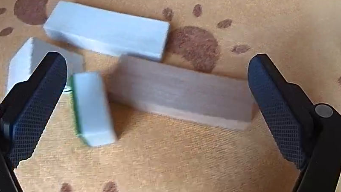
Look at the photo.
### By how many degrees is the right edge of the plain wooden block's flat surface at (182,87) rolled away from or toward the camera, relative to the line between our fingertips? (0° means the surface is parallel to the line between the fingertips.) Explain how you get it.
Normal (right, down, forward): (0.09, -0.42, -0.90)
Line between the fingertips: (1.00, -0.01, 0.07)
Result: away by 2°

